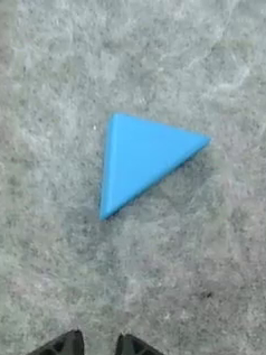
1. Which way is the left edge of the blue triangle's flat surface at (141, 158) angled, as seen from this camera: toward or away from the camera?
Toward
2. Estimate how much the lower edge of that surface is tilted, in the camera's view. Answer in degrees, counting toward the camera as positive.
22
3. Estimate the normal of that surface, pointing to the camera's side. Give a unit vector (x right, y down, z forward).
(0.33, -0.32, -0.89)
